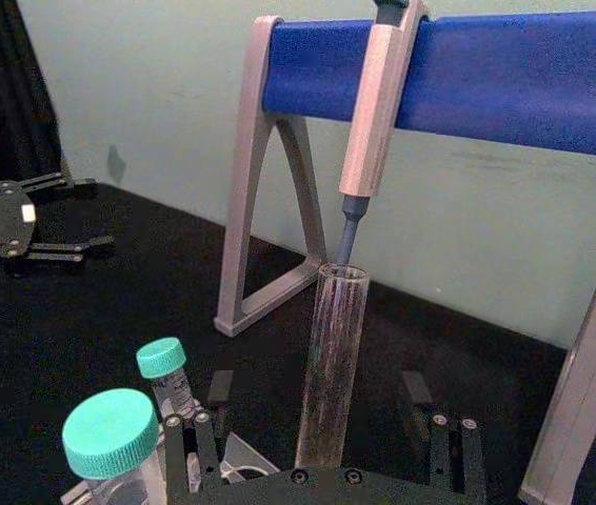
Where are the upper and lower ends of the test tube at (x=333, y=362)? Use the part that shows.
(x=346, y=265) and (x=318, y=471)
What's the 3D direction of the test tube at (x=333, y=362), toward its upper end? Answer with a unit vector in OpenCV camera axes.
(0.10, -0.97, -0.22)
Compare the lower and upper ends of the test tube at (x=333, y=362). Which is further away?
The lower end
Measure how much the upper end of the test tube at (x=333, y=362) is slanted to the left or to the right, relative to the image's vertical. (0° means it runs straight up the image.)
8° to the right
